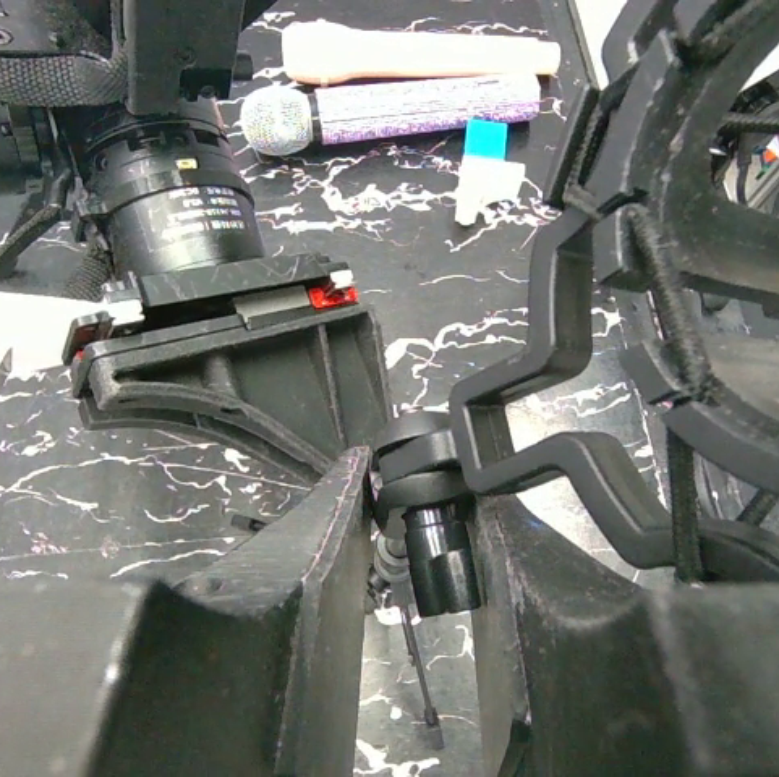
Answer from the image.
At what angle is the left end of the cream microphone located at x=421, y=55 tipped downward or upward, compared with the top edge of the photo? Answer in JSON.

{"direction": "up", "degrees": 1}

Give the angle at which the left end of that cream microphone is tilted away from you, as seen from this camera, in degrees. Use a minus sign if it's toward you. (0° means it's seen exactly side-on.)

-10

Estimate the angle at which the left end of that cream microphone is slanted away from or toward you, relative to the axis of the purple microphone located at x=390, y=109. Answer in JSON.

{"direction": "away", "degrees": 7}

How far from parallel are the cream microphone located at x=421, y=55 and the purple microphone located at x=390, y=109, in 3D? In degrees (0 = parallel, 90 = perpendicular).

9 degrees

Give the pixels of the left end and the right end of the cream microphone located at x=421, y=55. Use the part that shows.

x=283, y=52 and x=559, y=59

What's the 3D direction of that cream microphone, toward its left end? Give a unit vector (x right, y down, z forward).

[-0.99, 0.06, -0.11]

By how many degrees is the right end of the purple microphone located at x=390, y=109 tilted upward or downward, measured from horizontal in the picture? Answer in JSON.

{"direction": "up", "degrees": 7}

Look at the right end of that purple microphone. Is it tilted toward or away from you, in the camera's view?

away

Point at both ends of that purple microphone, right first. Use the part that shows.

x=538, y=93 and x=242, y=127

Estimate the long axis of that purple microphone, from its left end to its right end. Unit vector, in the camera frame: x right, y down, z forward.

[0.97, -0.21, 0.16]

